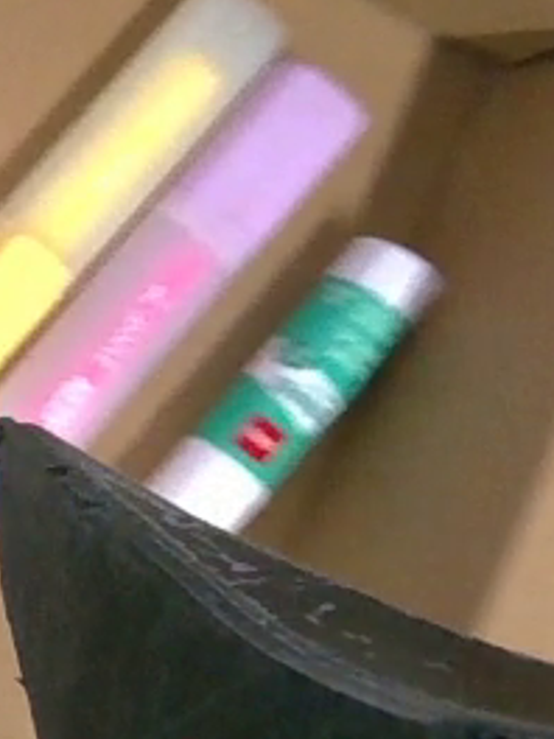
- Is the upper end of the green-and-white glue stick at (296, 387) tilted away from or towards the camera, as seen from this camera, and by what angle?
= 15° away from the camera.
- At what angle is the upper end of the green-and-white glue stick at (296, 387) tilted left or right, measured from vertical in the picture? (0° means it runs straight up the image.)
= 39° right.
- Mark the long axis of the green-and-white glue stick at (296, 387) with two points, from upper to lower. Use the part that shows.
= (408, 249) and (190, 517)
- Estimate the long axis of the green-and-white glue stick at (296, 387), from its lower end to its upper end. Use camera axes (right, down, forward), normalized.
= (0.58, -0.78, 0.25)
